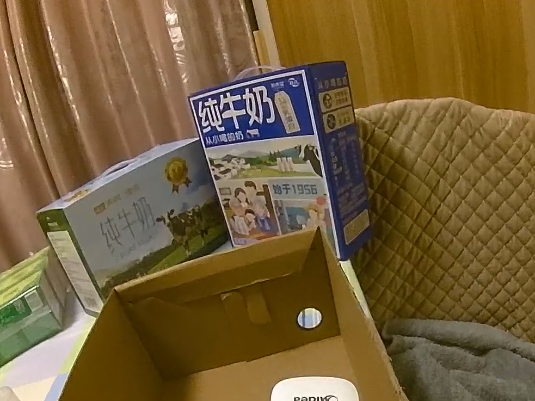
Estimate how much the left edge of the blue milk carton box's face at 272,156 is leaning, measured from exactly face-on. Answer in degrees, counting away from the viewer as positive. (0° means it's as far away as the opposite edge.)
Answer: 39
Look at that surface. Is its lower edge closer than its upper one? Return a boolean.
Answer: False
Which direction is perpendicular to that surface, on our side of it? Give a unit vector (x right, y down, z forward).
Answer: x=-0.60, y=0.38, z=-0.70
